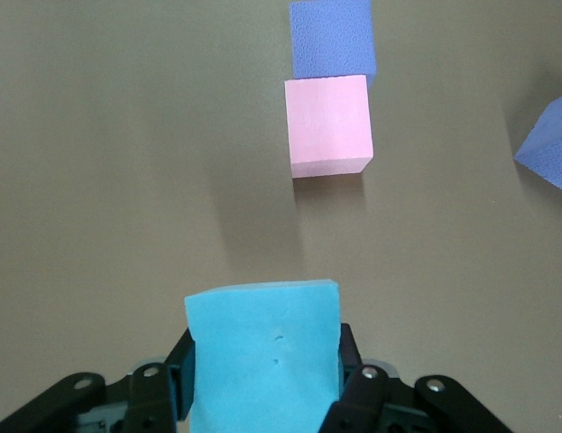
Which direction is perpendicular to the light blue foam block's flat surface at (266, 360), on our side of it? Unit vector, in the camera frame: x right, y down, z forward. [-0.04, -0.08, -1.00]
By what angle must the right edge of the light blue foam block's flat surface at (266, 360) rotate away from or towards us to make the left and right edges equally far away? turn it away from us by 5°
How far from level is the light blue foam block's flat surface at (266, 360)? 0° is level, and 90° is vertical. 2°
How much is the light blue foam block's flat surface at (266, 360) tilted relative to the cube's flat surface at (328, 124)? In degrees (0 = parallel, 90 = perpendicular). 2°
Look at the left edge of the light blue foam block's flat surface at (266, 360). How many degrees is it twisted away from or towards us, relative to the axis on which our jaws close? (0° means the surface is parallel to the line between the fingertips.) away by 1°
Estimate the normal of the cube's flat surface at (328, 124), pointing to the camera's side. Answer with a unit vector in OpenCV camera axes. [-0.06, -0.07, -1.00]
